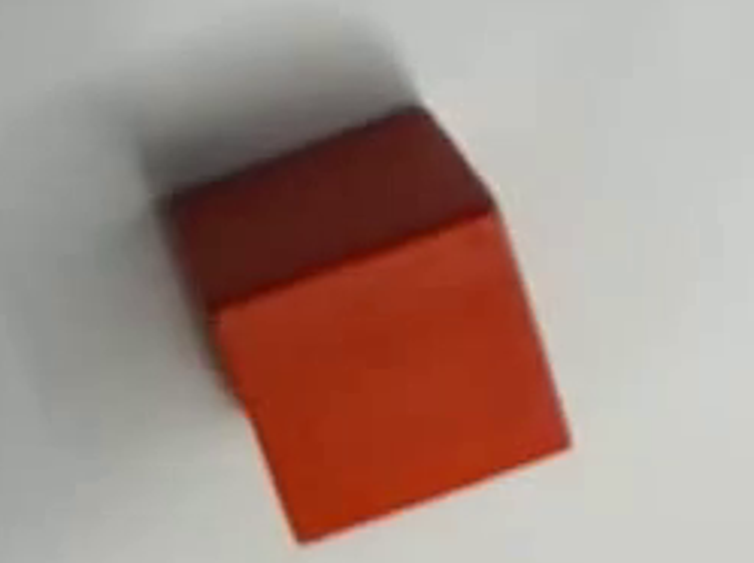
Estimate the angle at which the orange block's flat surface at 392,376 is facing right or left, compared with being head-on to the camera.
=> right by 9 degrees
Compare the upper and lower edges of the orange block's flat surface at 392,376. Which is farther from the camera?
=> the lower edge
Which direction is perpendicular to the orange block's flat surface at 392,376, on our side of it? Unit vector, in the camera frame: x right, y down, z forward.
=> [0.13, 0.42, -0.90]
